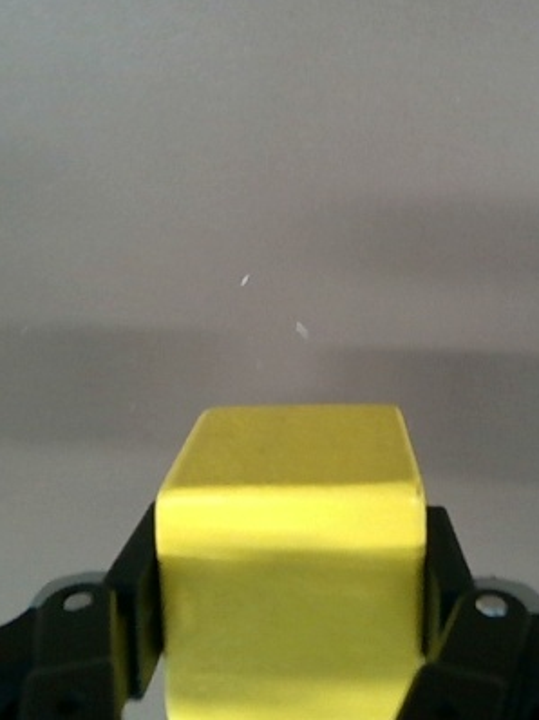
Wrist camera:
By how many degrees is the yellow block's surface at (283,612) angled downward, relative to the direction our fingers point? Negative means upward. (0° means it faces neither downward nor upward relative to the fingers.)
0
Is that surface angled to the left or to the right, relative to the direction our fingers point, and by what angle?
2° right
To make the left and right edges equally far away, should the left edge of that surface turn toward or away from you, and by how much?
Turn it 3° toward me
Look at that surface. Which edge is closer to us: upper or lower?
Upper
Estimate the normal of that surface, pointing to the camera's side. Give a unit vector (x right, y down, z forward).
x=-0.07, y=0.22, z=-0.97
